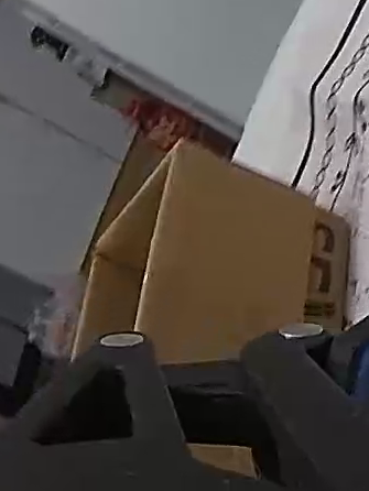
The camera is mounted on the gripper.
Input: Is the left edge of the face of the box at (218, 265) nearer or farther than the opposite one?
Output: nearer
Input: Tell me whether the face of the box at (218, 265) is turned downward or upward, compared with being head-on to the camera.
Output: upward
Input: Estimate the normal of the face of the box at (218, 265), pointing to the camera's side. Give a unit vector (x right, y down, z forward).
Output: x=0.30, y=-0.39, z=-0.87
